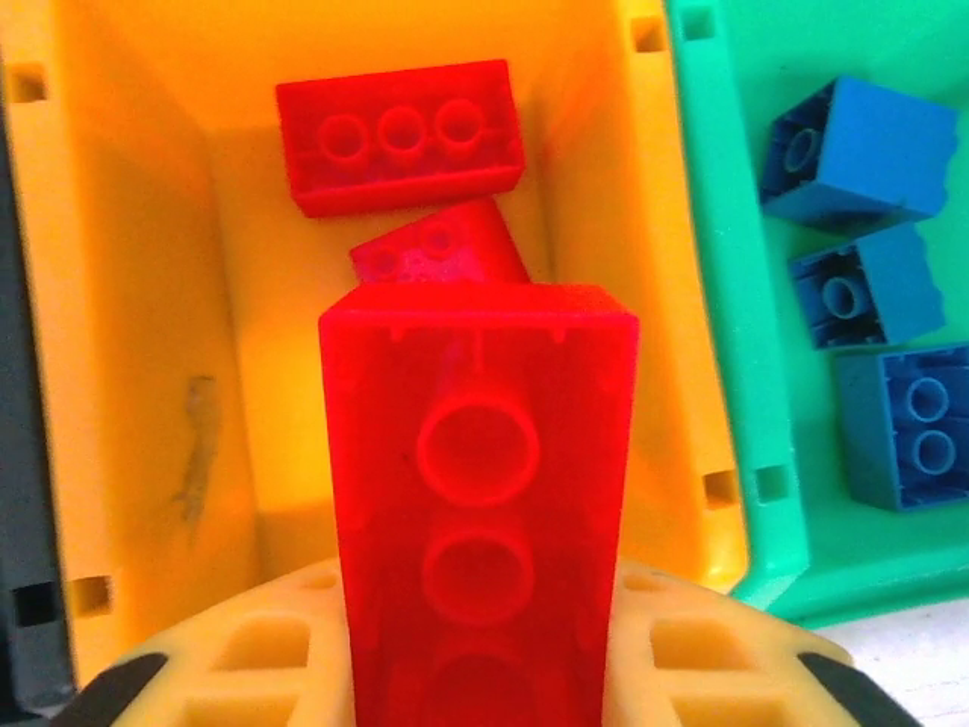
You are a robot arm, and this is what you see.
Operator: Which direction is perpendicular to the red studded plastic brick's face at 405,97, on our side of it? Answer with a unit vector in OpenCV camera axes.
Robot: [0.09, 0.03, -1.00]
